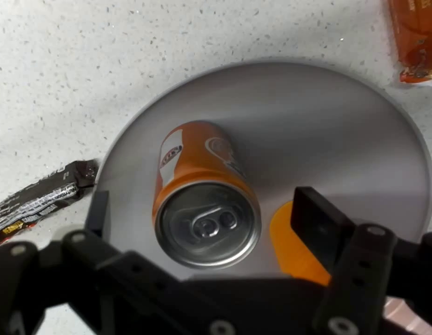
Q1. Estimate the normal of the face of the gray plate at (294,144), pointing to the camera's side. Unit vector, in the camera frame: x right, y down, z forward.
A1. [0.12, 0.43, -0.90]

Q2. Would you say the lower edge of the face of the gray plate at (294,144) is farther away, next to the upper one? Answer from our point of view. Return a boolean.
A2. True

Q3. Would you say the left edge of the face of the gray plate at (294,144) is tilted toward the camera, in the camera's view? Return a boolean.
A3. True

